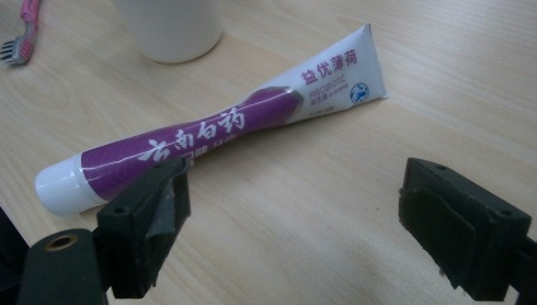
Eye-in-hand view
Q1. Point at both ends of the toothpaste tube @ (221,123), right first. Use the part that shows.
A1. (380,60) and (39,197)

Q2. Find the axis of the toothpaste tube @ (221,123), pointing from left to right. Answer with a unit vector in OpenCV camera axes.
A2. (0.91, -0.39, 0.17)

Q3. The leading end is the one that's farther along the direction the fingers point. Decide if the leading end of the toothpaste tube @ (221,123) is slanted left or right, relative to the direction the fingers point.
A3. right

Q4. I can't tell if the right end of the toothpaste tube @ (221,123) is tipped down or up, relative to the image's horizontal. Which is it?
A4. up

